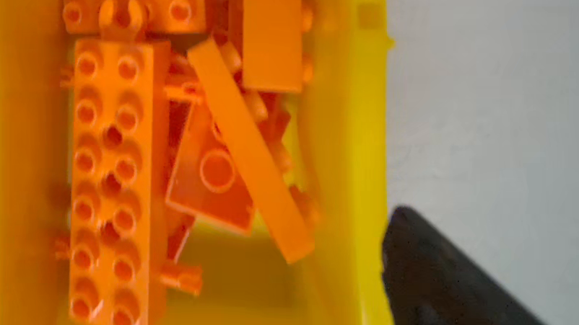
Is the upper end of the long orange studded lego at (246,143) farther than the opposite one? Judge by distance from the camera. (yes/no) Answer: No.
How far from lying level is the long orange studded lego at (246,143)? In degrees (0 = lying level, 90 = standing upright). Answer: 6°.
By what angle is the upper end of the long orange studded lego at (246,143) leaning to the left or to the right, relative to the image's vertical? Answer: 27° to the left.
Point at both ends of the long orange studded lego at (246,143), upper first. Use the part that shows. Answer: (196,45) and (303,257)
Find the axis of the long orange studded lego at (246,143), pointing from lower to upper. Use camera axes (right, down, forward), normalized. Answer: [-0.46, -0.86, -0.24]
